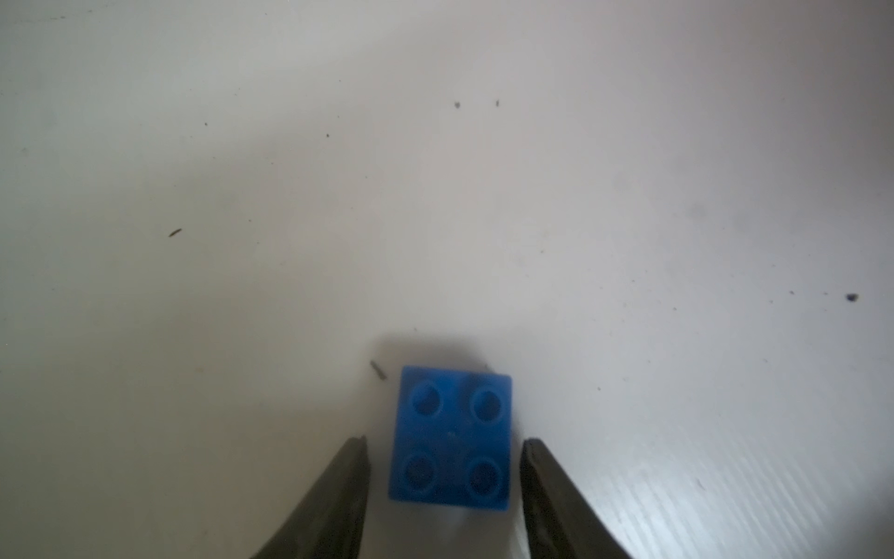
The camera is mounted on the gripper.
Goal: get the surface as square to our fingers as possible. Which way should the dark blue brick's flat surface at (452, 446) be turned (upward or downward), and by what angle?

turn it downward by 42 degrees

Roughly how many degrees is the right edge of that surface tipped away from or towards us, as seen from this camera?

away from us by 3 degrees

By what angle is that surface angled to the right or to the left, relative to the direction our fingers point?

to the right by 2 degrees

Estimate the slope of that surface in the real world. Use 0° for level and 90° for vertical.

1 degree

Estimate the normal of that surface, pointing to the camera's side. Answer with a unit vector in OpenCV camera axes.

x=0.03, y=-0.26, z=-0.97

